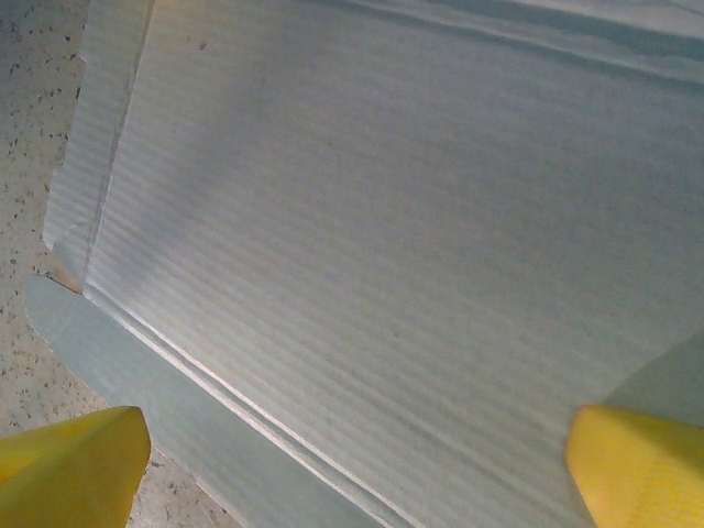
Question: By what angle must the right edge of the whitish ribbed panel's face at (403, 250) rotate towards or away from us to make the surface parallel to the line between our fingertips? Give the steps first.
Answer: Normal (right, down, forward): x=-0.44, y=0.03, z=-0.90
Line between the fingertips: x=1.00, y=-0.01, z=-0.01
Result: turn it away from us by 25 degrees

